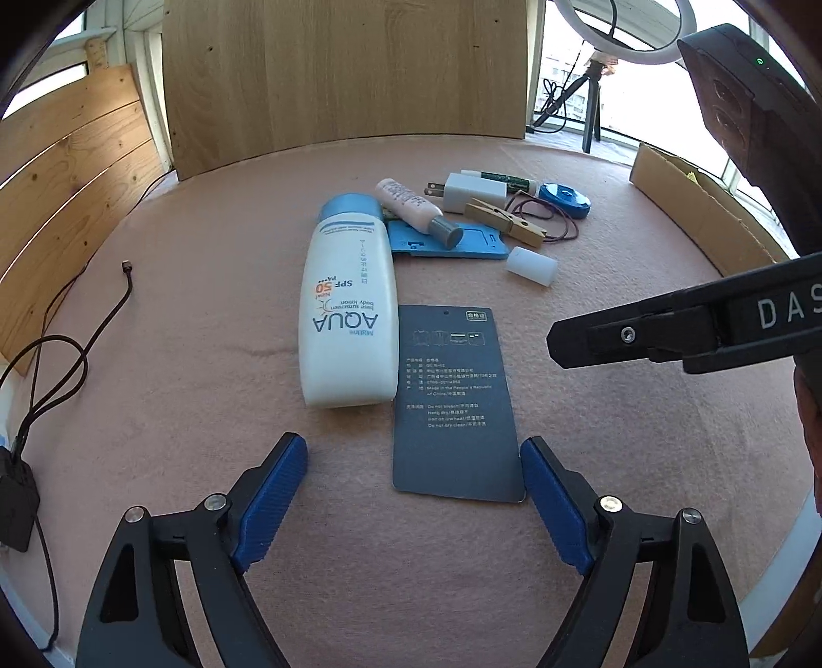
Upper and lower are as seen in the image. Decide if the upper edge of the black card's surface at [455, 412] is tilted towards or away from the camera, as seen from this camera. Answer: Away
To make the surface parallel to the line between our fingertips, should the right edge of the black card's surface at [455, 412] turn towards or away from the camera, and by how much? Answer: 0°
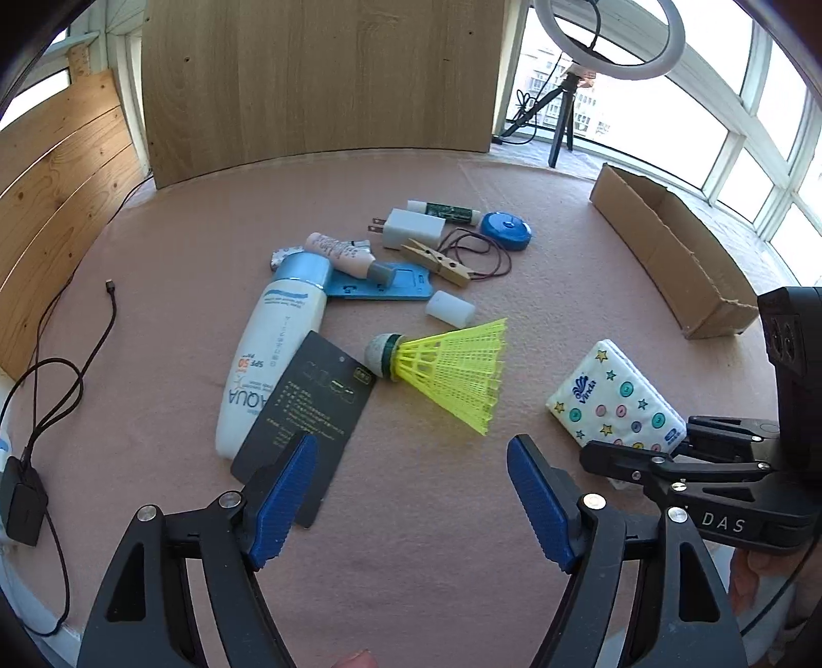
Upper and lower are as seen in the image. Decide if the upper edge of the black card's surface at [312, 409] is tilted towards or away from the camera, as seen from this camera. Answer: Away
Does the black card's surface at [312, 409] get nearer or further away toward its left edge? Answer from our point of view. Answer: Nearer
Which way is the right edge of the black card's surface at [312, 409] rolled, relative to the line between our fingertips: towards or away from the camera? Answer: Away
